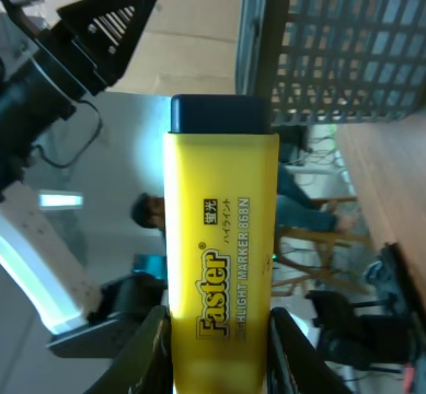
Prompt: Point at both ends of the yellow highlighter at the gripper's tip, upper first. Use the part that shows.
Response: (219,95) and (220,393)

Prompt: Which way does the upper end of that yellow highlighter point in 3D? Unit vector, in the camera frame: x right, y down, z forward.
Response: [-0.01, -0.98, -0.18]

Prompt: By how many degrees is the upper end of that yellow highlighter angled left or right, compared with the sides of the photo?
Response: 0°

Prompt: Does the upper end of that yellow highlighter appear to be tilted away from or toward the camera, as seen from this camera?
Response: toward

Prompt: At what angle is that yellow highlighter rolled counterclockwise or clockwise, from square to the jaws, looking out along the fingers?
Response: 0°

